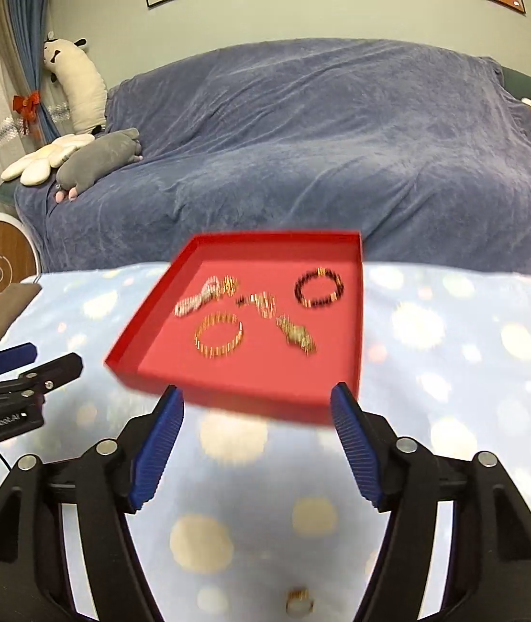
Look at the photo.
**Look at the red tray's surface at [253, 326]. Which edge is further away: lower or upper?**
Upper

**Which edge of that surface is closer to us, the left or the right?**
Right

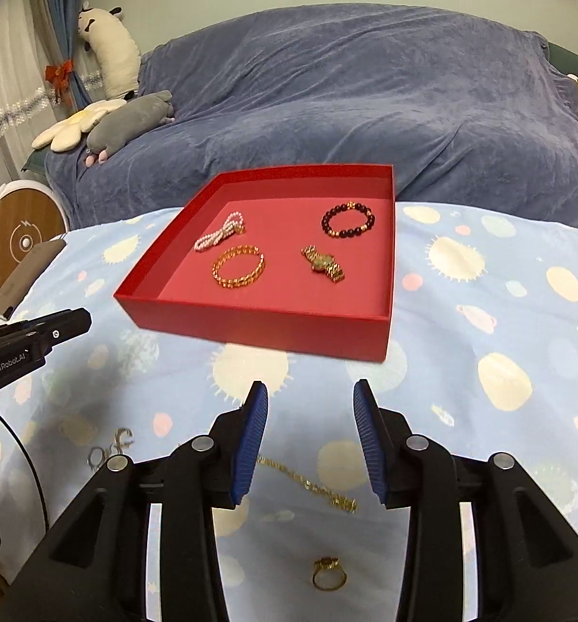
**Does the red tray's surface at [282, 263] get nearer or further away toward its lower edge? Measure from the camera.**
Nearer

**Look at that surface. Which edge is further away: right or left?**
Left

